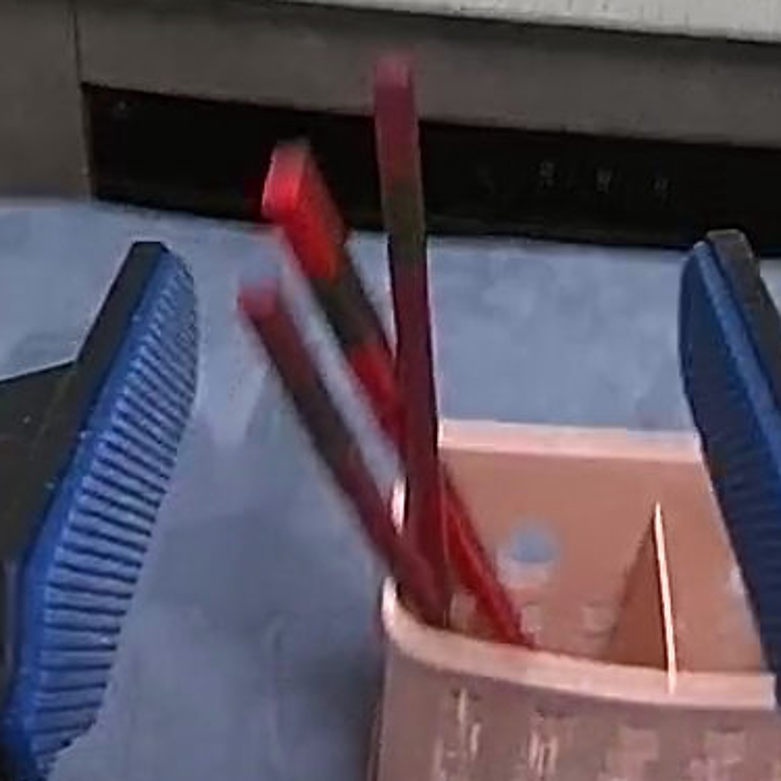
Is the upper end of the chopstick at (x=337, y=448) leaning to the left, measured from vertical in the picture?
yes

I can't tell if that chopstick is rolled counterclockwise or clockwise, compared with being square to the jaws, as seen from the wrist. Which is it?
CCW

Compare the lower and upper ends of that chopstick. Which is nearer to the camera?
upper

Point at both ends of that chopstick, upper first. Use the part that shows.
(x=250, y=281) and (x=428, y=612)

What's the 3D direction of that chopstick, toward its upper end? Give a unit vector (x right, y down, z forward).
x=-0.32, y=-0.69, z=-0.65

